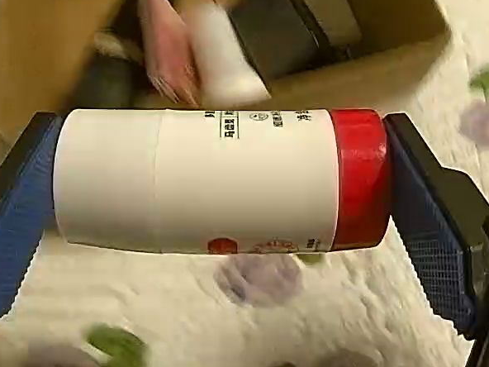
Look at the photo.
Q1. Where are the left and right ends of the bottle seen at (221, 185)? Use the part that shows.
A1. (53, 174) and (390, 182)

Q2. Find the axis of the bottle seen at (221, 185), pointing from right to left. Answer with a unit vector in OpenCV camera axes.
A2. [-1.00, -0.01, -0.03]

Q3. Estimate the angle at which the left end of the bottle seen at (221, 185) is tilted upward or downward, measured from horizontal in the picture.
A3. Upward by 1°

